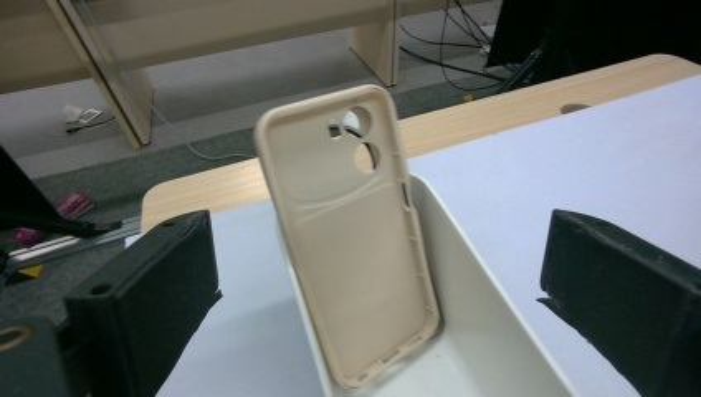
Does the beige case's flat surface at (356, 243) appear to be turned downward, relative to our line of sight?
yes
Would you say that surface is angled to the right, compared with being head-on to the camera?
yes
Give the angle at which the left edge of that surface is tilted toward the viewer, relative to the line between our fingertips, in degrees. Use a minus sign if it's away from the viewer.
29
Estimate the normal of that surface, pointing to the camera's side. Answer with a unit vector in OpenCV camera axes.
(0.48, 0.15, -0.86)
